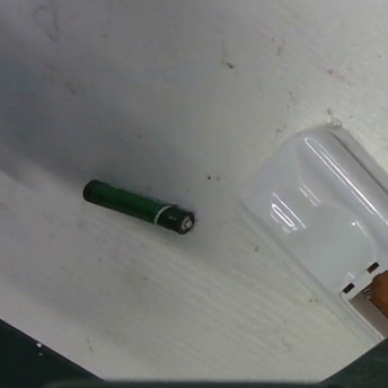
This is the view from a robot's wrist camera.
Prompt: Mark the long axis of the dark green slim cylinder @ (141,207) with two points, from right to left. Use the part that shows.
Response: (194,223) and (83,190)

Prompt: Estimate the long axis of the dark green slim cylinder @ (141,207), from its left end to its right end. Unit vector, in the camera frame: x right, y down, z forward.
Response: [0.83, 0.27, -0.49]

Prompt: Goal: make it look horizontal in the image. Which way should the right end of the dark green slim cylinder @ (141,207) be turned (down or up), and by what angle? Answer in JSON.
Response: {"turn": "up", "degrees": 17}

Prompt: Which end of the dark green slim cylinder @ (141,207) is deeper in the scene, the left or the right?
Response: the left end

